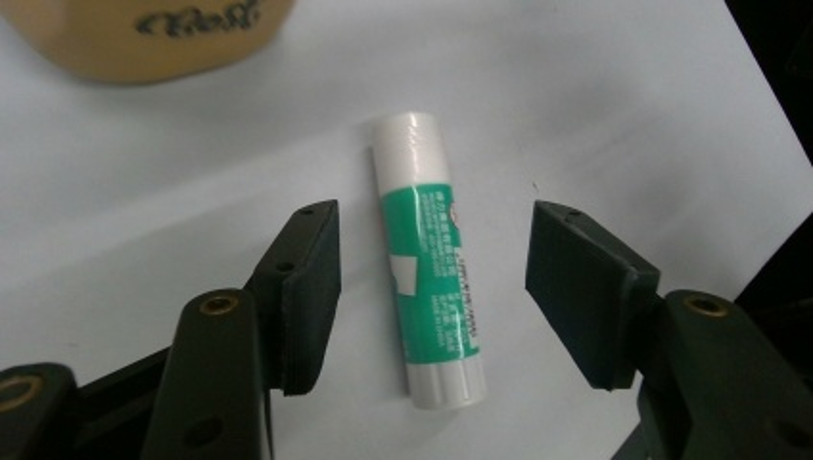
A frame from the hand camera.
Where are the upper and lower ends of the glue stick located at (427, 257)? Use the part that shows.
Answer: (401, 114) and (453, 408)
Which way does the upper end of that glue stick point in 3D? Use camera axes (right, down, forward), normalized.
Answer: (-0.17, -0.98, 0.14)
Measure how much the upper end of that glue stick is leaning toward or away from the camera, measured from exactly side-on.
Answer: 5 degrees away from the camera
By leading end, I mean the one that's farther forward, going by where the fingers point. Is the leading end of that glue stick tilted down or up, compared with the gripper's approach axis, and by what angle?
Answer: 64 degrees up
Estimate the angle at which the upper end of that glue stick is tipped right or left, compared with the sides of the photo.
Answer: 10 degrees left
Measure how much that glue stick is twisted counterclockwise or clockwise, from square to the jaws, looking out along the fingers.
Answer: 11 degrees counterclockwise
